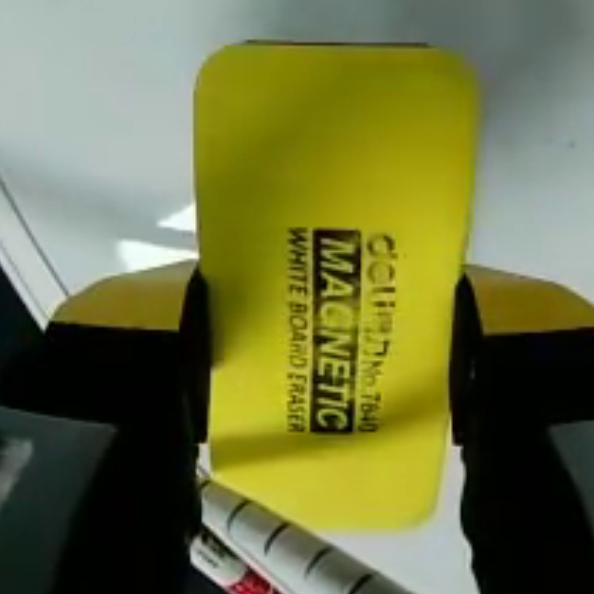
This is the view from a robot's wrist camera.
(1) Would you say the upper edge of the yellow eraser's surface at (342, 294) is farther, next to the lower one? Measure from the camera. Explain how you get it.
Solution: Normal (right, down, forward): x=-0.06, y=0.41, z=-0.91
Result: No.
